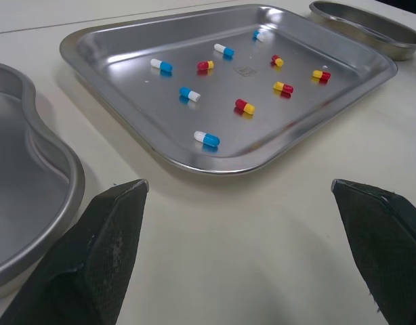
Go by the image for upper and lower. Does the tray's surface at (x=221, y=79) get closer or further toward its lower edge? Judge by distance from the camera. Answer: Closer
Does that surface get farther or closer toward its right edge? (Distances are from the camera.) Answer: Farther
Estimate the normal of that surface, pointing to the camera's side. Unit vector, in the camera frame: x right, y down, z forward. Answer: x=0.12, y=-0.68, z=-0.72
